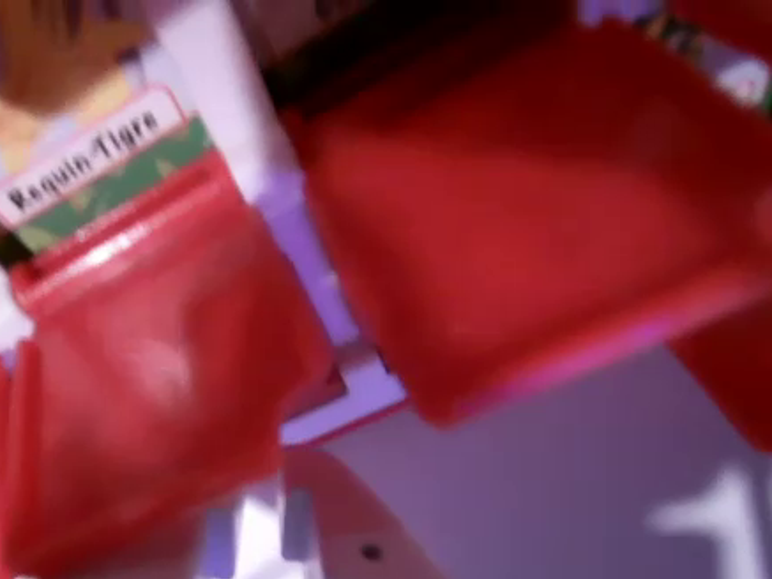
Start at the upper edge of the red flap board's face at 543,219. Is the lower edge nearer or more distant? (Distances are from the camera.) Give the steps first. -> Normal (right, down, forward): (-0.23, -0.61, -0.76)
Result: Nearer.
